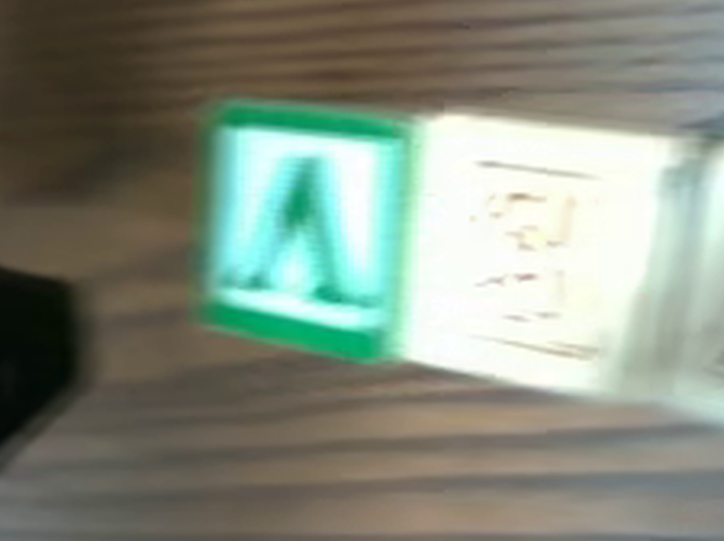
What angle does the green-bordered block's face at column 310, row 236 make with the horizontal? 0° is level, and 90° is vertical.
1 deg.
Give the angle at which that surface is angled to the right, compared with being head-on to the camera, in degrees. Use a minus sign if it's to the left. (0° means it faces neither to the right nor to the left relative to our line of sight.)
-33
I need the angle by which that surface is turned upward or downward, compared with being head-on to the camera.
3 deg downward.
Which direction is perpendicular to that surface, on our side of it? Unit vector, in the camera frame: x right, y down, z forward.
x=-0.50, y=0.07, z=-0.86
